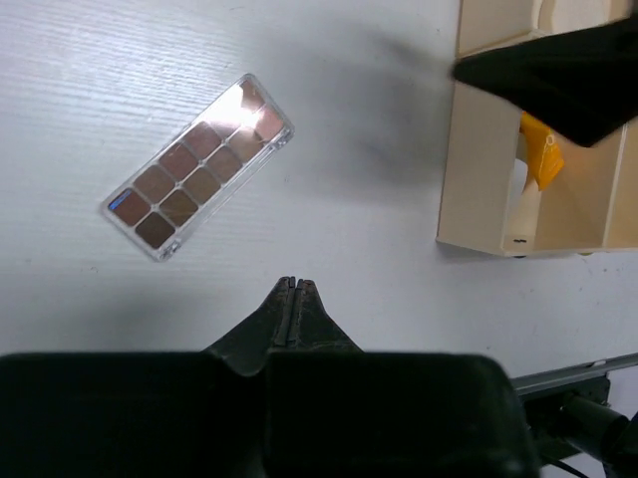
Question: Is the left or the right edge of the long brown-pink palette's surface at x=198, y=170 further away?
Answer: right

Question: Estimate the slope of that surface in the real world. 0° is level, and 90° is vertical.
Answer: 1 degree

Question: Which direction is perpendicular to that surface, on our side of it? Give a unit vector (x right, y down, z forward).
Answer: x=0.47, y=0.14, z=-0.87

